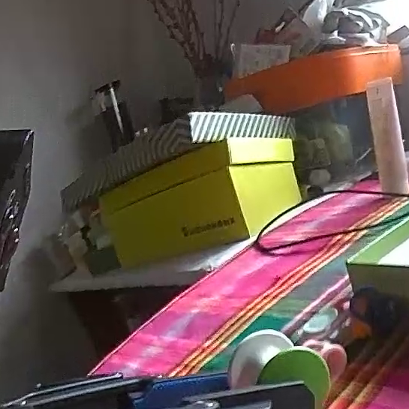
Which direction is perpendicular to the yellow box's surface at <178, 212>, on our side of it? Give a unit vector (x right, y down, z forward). (-0.62, 0.29, -0.73)
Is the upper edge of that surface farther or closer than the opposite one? Closer.
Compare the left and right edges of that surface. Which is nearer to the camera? The right edge.
